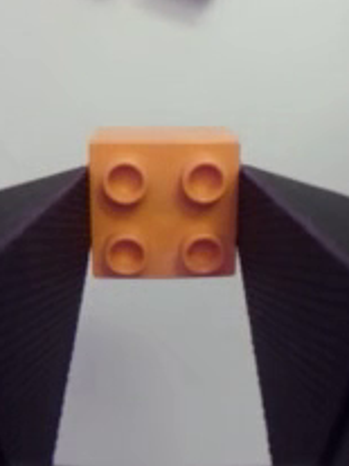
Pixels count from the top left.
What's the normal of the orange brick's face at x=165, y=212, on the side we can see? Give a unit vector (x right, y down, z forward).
x=0.04, y=0.29, z=-0.96
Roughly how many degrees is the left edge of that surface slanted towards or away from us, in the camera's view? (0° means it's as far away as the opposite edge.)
Towards by 1 degree
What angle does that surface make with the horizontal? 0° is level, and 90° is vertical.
10 degrees
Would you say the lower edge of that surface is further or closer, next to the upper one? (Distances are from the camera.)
Further
